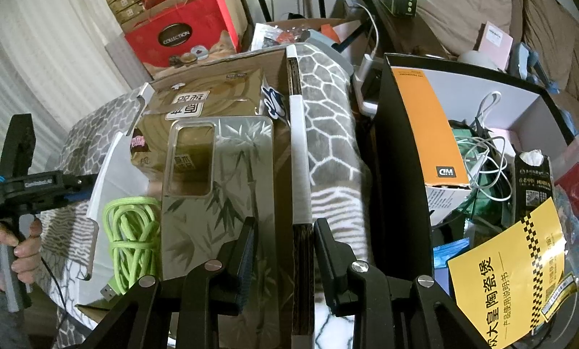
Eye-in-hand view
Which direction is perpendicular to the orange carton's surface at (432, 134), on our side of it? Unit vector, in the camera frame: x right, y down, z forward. (-0.13, -0.54, -0.83)
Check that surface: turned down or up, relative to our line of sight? Up.
